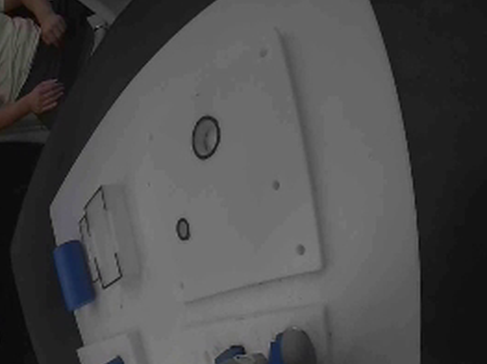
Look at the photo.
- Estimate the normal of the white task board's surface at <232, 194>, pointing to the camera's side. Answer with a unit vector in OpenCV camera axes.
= [-0.54, -0.13, -0.83]
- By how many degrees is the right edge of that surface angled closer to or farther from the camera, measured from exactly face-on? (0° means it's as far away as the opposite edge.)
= Closer by 35°.
